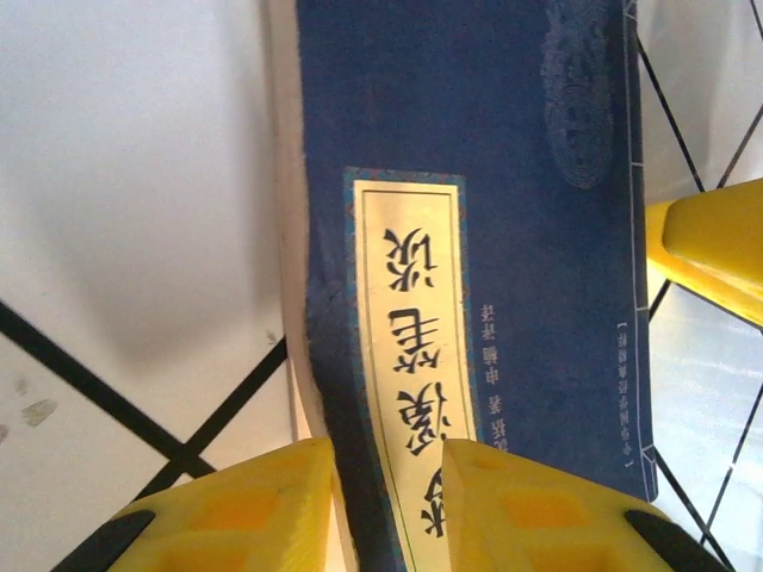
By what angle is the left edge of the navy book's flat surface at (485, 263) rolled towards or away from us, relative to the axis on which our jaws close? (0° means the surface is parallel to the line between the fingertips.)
Towards by 32°
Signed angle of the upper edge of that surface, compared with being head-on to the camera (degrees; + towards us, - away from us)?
-3
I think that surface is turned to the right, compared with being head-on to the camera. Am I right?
Yes
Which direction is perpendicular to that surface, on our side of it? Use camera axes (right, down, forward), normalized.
[0.53, -0.01, -0.85]
